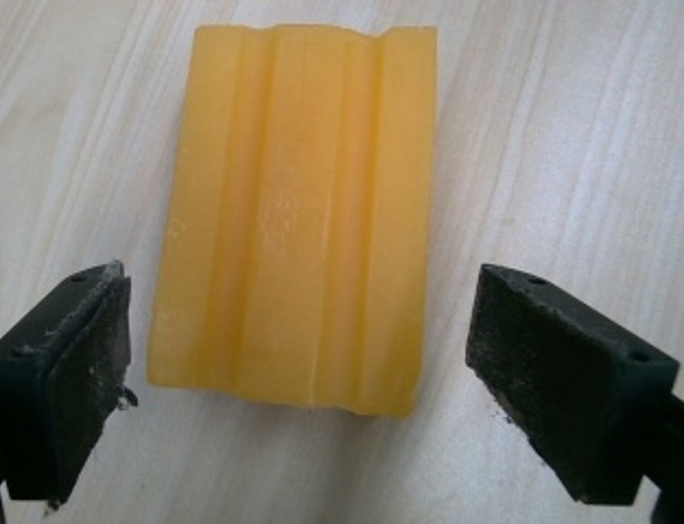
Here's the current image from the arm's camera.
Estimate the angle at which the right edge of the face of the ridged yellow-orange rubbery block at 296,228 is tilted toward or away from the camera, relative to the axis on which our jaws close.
7 degrees toward
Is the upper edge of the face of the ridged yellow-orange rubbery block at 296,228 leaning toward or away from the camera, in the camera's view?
away
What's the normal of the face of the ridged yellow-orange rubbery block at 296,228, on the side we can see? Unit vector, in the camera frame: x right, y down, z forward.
(0.05, -0.17, -0.98)
